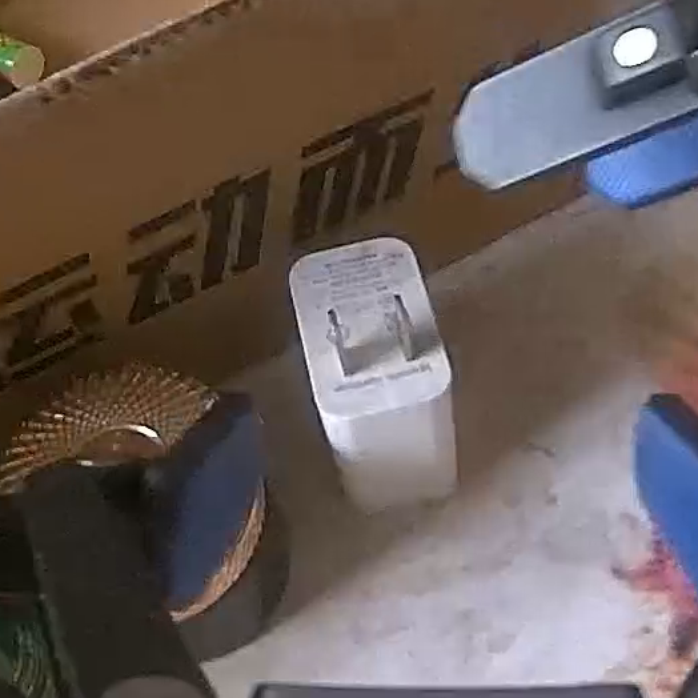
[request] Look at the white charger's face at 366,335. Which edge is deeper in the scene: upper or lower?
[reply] the upper edge
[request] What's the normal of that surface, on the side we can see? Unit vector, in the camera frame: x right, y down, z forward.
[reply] (-0.11, -0.53, -0.84)
